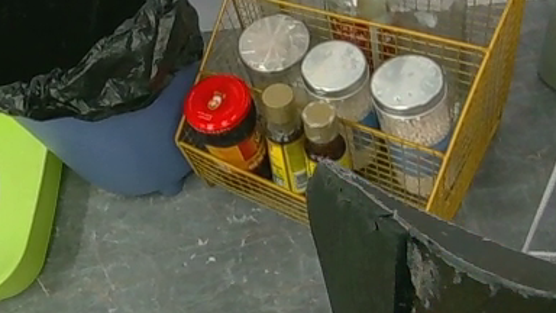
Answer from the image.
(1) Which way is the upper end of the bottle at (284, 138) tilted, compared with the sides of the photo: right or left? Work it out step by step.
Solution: Ends: upper (275, 84); lower (293, 194)
Result: left
